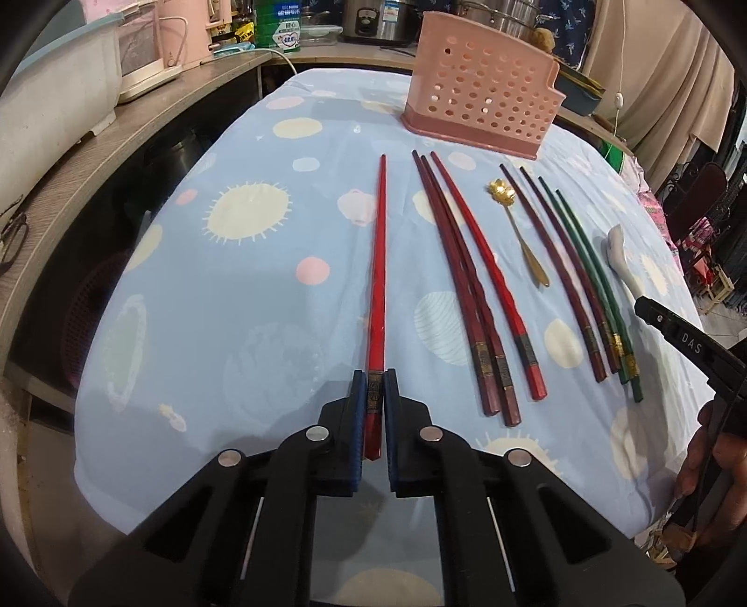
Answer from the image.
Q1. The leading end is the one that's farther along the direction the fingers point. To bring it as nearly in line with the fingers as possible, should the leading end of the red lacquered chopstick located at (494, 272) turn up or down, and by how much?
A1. turn it 44 degrees down

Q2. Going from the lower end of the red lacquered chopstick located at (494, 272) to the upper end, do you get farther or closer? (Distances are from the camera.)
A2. farther

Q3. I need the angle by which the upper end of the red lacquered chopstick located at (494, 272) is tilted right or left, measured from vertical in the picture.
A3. 24 degrees left

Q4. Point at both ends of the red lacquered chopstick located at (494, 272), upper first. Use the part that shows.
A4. (431, 151) and (540, 399)

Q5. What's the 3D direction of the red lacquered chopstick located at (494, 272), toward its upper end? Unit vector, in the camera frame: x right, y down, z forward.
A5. [-0.15, -0.85, 0.50]

